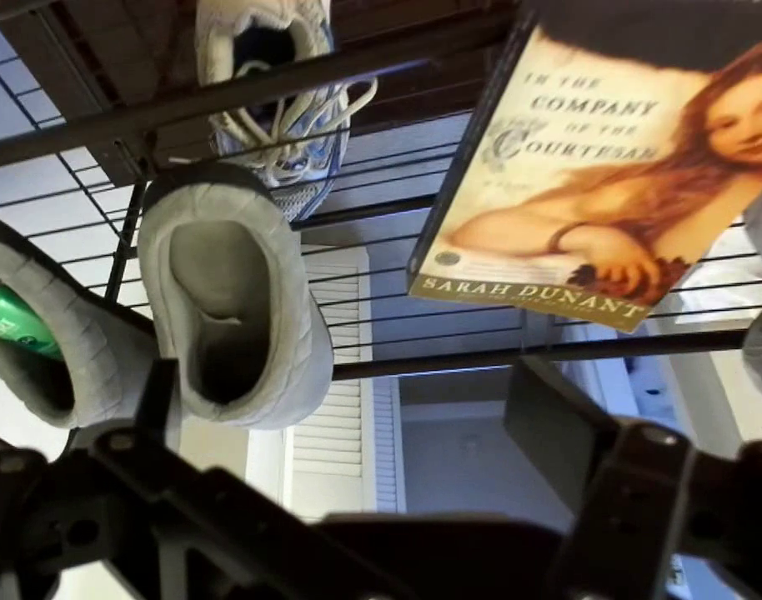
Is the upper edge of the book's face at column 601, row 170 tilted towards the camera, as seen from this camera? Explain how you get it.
Normal (right, down, forward): [0.02, 0.77, -0.63]
Result: yes
